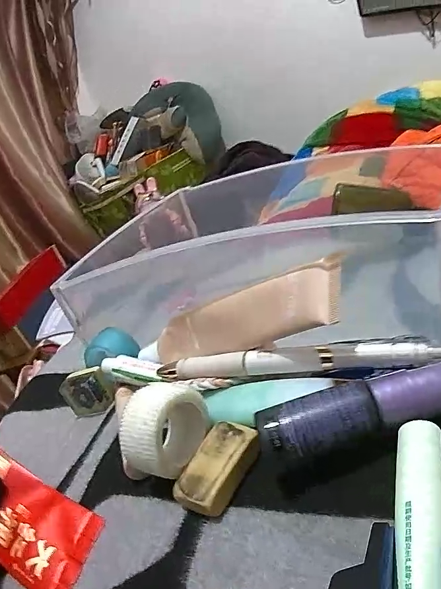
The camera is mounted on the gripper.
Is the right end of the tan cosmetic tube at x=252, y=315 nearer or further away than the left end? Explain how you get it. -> Ends: right x=350, y=286; left x=157, y=351
Axis, left to right (right, down, forward): [0.66, -0.26, -0.71]
Result: Nearer
